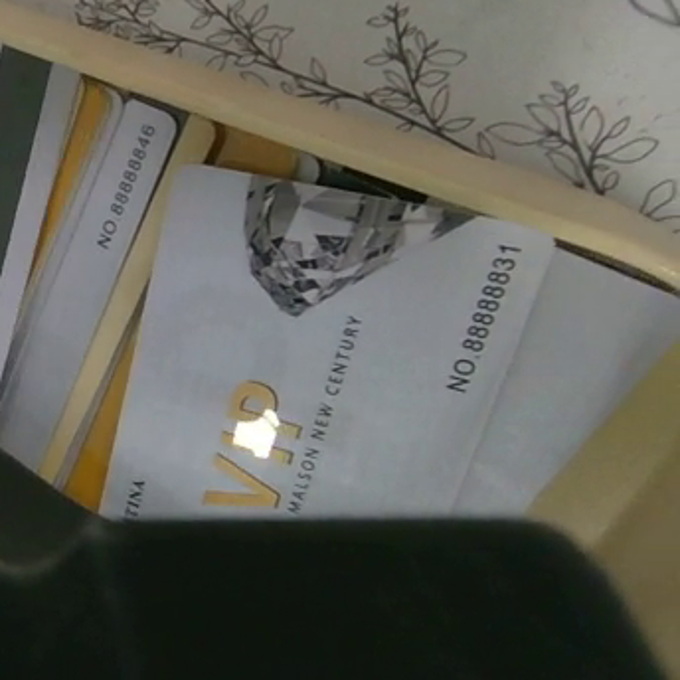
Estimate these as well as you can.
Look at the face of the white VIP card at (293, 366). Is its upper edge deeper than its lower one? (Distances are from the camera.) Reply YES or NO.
NO
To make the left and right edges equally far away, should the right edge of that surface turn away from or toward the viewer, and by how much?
Turn it away from the viewer by 6 degrees
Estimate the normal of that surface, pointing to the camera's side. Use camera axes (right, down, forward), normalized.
(-0.06, 0.33, -0.94)
